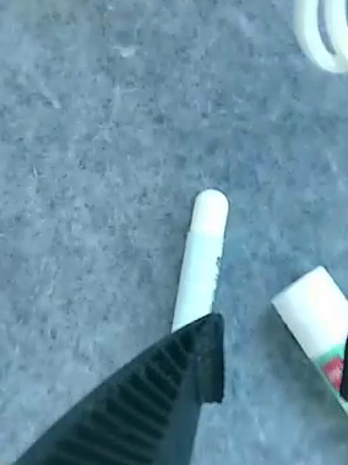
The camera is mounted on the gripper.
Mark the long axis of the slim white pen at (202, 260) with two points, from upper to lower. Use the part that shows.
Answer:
(214, 189) and (189, 333)
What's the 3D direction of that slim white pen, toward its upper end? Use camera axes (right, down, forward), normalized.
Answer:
x=0.18, y=-0.98, z=0.11
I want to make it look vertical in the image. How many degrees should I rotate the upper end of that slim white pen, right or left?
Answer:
Turn it left by 10 degrees
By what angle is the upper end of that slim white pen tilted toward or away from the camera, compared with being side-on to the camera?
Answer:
Away from the camera by 4 degrees
